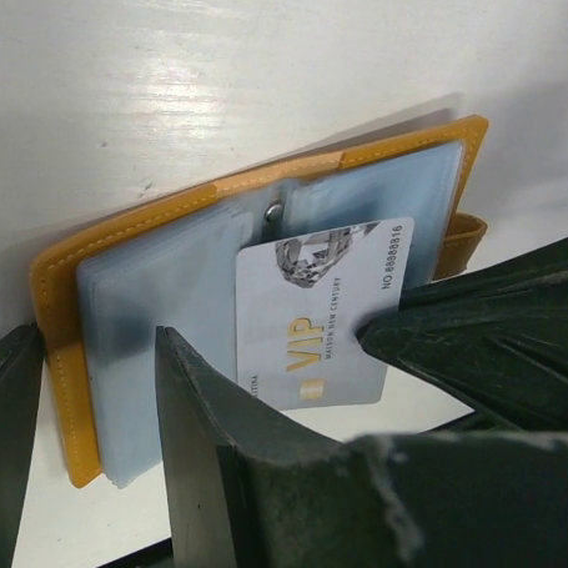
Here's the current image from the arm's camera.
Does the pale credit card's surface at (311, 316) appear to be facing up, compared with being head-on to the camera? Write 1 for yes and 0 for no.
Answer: 0
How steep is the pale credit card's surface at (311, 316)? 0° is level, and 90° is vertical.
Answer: 21°
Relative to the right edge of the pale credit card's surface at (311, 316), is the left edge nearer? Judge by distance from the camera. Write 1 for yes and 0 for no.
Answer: 1
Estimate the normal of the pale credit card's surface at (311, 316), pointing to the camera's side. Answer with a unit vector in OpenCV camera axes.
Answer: [0.36, 0.58, -0.74]
